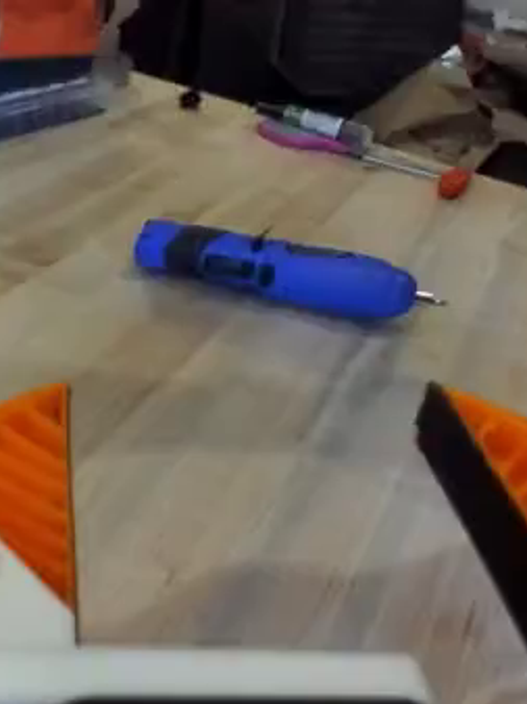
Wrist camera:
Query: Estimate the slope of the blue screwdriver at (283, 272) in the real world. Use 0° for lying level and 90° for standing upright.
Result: 2°.
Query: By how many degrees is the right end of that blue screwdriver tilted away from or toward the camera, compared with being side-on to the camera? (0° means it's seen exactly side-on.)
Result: Away from the camera by 1°.
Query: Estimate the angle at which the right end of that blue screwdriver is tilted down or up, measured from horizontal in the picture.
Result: Down by 12°.
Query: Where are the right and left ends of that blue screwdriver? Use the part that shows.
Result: (443, 306) and (136, 241)
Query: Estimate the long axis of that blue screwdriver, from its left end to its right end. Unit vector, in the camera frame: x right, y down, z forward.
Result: [0.97, 0.24, 0.01]
